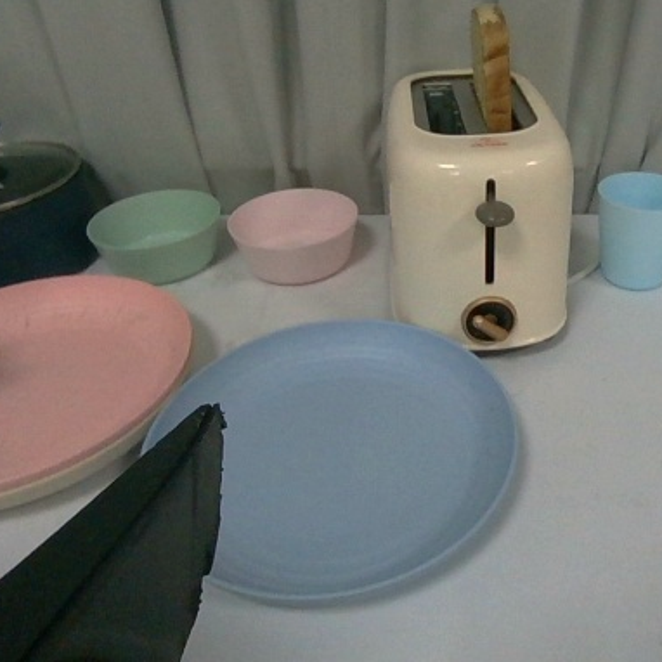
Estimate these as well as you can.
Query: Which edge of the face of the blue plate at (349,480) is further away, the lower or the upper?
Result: upper
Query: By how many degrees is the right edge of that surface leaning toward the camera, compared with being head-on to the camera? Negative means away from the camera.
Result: 7
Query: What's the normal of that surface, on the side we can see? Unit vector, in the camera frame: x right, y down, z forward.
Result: (-0.10, -0.79, -0.60)
